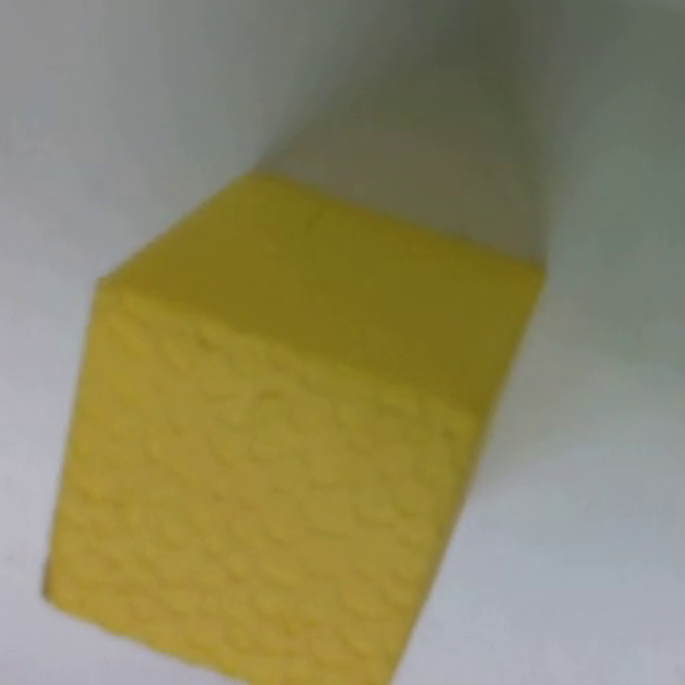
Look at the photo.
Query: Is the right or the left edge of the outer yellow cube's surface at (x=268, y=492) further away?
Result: The left edge
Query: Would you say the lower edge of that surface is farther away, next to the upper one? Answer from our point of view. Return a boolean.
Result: True
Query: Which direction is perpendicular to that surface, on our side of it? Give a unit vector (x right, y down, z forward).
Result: [-0.27, 0.35, -0.90]
